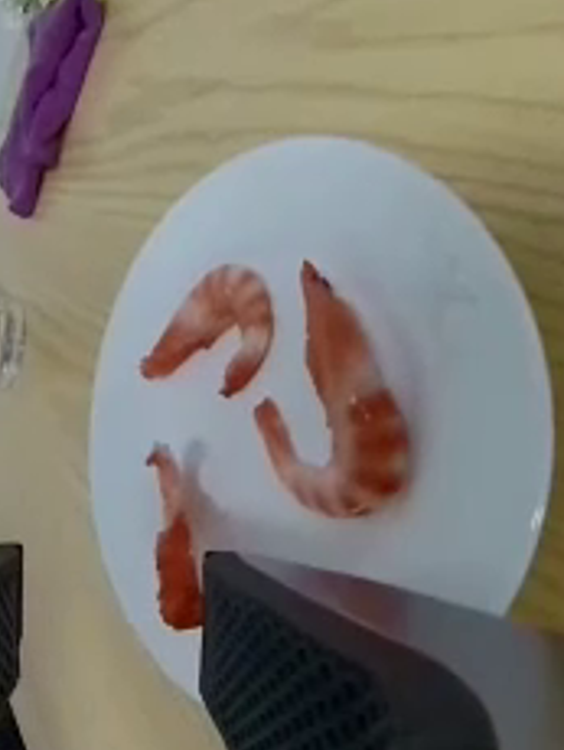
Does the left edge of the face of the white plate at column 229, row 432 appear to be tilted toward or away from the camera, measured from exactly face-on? Away.
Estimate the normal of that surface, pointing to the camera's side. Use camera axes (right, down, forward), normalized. [-0.64, -0.06, -0.77]
